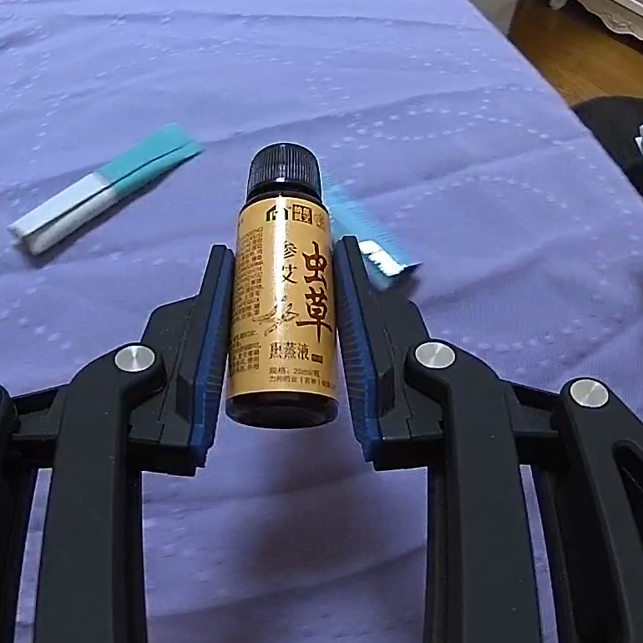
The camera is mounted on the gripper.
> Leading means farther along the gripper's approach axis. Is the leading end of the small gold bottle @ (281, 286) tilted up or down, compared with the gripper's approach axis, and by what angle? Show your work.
Ends: upper (280, 144); lower (281, 428)
Axis, lower to upper (right, down, forward): [-0.05, -0.91, 0.42]
Fingers: [-0.08, -0.59, 0.80]
Result: 29 deg up.
